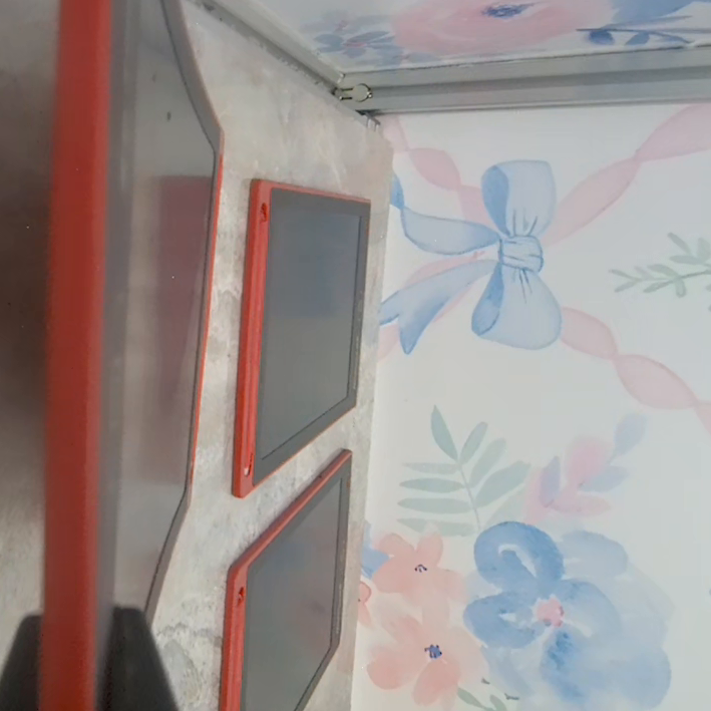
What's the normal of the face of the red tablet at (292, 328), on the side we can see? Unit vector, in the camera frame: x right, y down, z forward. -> [0.97, 0.14, -0.22]
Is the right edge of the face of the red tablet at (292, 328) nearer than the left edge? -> no
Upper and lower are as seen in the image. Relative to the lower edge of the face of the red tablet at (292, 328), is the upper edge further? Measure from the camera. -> no
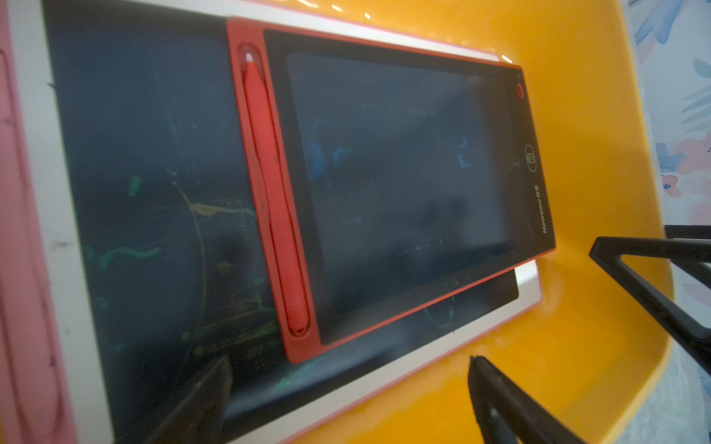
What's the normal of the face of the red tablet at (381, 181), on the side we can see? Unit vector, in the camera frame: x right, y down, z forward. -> [0.45, -0.09, -0.89]
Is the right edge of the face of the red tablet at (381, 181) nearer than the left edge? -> no
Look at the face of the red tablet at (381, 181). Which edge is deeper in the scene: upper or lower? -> the upper edge
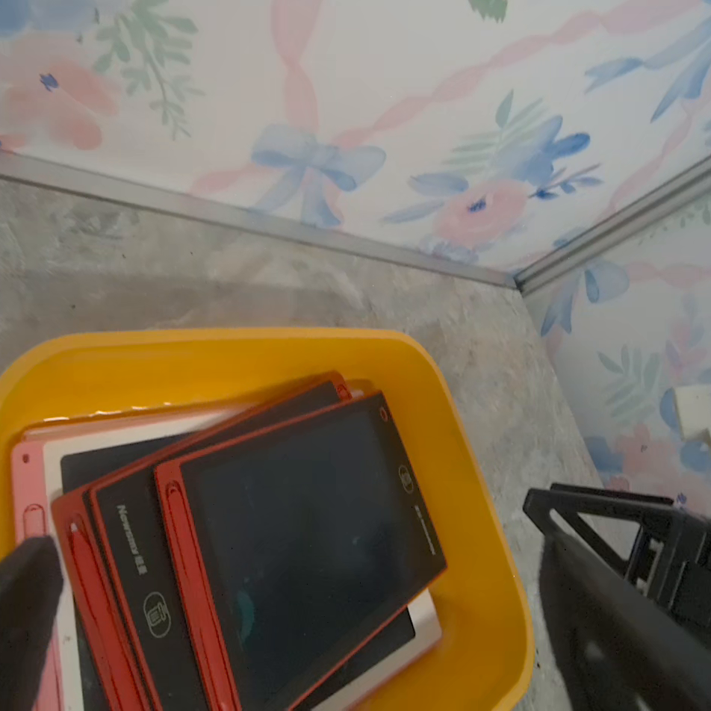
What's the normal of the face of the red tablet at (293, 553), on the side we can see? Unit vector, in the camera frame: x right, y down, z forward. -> [0.66, -0.35, -0.67]
